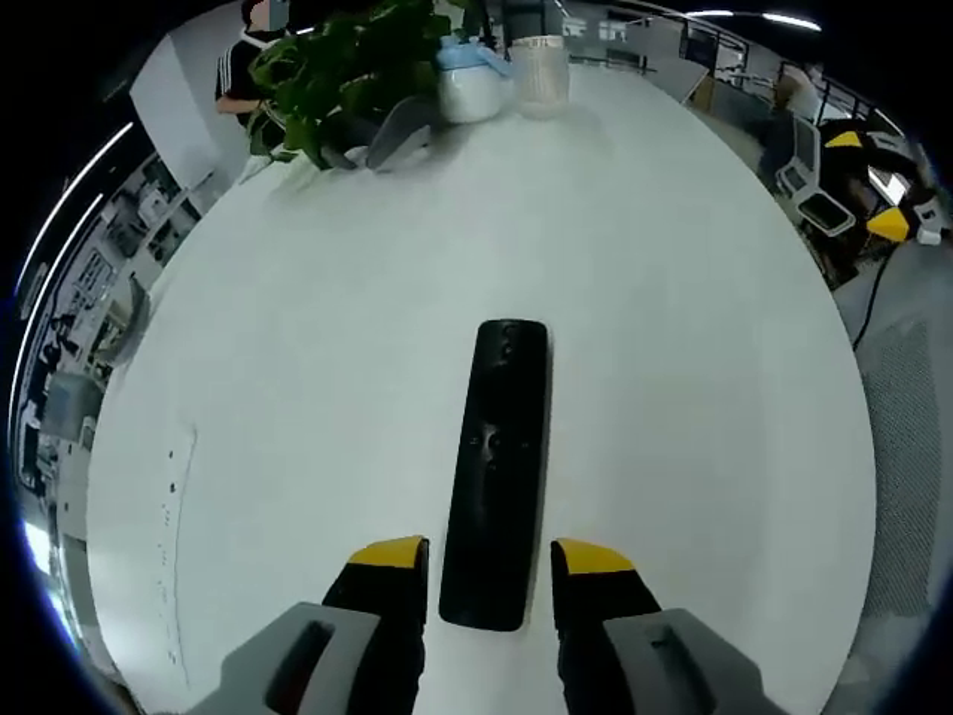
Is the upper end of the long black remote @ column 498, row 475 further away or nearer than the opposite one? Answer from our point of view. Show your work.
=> Ends: upper column 515, row 320; lower column 479, row 629
Axis, lower to upper (right, down, forward): x=0.14, y=-0.88, z=0.46
Result: further away
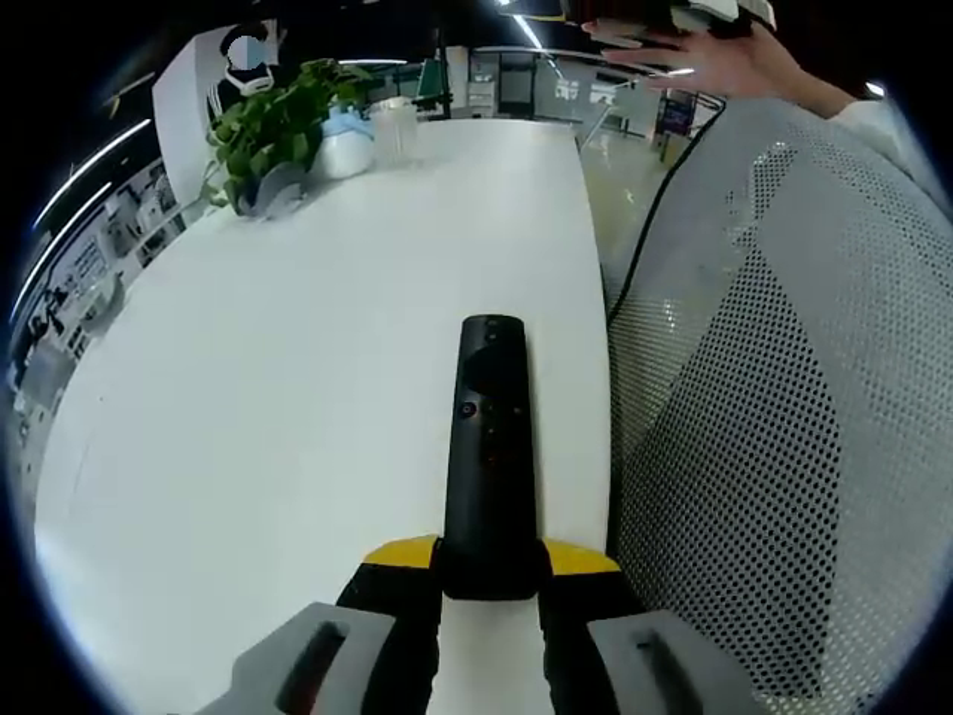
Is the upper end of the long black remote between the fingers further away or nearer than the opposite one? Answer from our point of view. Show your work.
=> Ends: upper column 492, row 315; lower column 489, row 599
Axis, lower to upper (right, down, forward): x=0.04, y=-0.80, z=0.60
Result: further away
